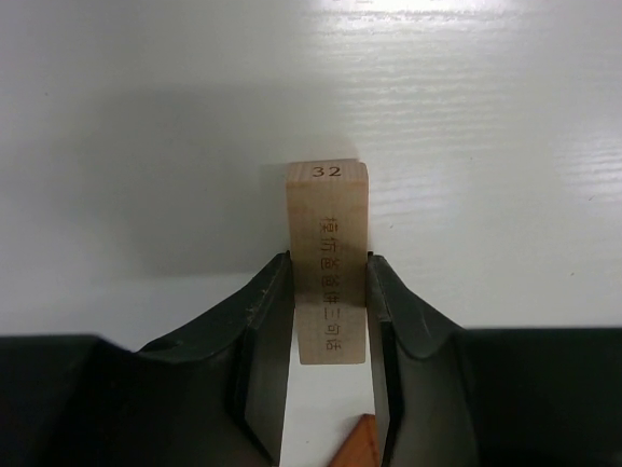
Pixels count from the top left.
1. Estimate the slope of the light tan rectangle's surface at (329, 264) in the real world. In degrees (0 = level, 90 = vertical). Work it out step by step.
Normal (right, down, forward): [-0.05, 0.51, -0.86]
Up: [0.10, 0.51, -0.86]
Result: 8°
